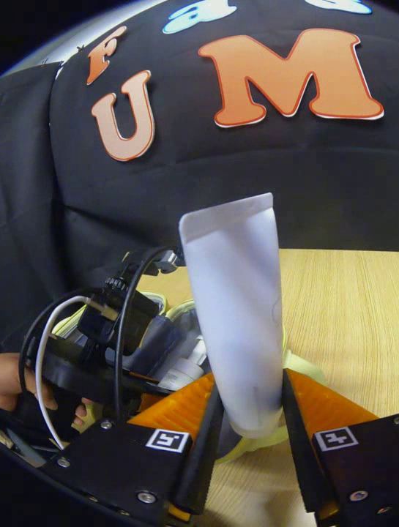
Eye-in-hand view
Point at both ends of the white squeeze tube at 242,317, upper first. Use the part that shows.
227,196 and 260,437
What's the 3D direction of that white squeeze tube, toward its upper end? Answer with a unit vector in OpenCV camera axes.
(-0.14, -0.97, -0.21)
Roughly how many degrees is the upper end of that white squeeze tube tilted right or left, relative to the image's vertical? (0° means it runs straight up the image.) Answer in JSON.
{"direction": "left", "degrees": 8}
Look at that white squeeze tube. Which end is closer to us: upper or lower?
the upper end
